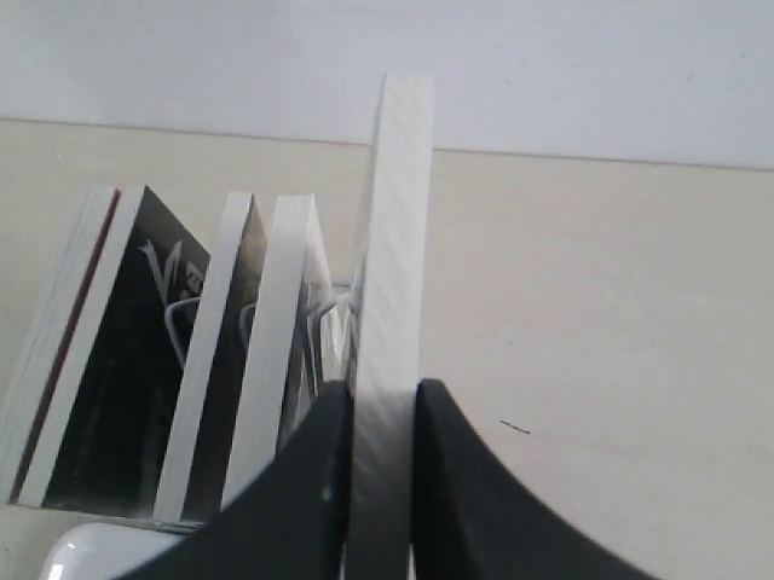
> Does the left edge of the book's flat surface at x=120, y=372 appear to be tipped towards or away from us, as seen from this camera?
towards
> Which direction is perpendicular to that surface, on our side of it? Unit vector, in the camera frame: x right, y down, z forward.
(0.98, 0.06, -0.18)
